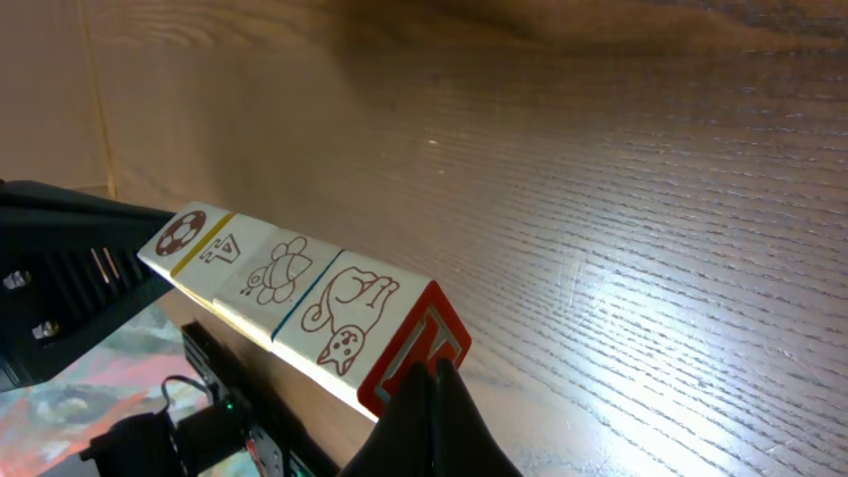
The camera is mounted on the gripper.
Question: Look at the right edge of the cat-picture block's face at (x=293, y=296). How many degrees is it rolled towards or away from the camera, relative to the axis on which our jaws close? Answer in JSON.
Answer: {"direction": "towards", "degrees": 21}

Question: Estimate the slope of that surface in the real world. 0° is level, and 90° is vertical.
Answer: 54 degrees.

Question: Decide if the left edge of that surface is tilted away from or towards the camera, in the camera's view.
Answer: Away.

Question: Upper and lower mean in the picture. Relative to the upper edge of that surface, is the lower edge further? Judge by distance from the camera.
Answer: No.

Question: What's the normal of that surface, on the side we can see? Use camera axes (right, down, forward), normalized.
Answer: [-0.35, -0.63, -0.70]

